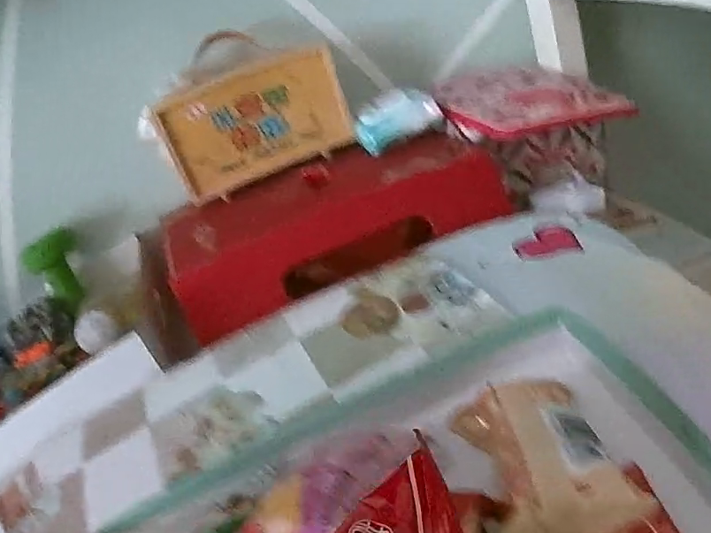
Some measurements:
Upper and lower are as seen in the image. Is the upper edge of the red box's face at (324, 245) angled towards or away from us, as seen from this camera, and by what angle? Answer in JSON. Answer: {"direction": "away", "degrees": 2}
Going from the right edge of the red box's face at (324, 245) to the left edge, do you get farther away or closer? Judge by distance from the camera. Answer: Closer.
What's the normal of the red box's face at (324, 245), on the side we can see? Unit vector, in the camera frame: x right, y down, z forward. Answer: x=0.23, y=0.00, z=-0.97
